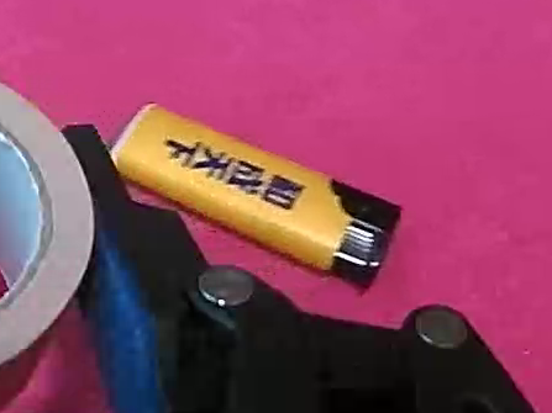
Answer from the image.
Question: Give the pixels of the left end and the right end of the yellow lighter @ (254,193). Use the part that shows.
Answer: (120,131) and (387,252)

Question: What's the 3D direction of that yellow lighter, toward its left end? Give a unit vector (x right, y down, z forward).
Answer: x=-0.90, y=-0.42, z=0.11

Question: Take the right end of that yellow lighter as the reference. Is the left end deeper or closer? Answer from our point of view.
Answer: deeper

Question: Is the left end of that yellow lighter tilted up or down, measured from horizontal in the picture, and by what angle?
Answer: 24 degrees up

